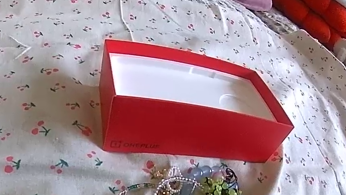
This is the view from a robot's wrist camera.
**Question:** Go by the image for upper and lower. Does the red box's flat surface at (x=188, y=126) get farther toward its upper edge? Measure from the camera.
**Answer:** nope

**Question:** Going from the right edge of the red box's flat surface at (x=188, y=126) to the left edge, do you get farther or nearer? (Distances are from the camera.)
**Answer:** nearer

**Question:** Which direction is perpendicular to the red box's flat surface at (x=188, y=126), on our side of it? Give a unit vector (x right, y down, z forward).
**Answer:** x=0.23, y=0.62, z=-0.75

